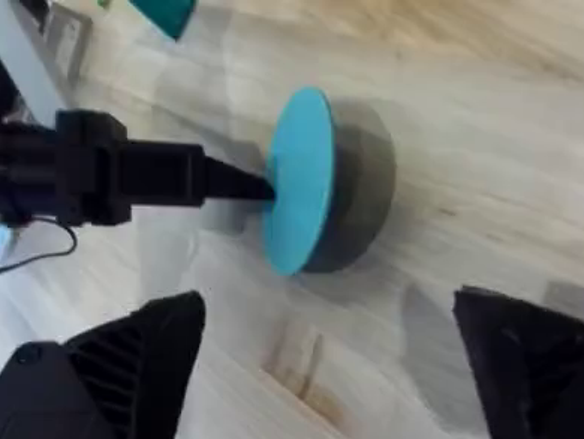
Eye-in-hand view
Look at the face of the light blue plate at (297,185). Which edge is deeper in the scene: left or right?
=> left
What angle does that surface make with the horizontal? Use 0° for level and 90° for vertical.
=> 25°
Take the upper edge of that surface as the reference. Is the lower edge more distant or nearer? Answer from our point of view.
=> nearer
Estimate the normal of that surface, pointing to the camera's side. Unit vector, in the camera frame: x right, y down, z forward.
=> [-0.92, -0.13, -0.38]
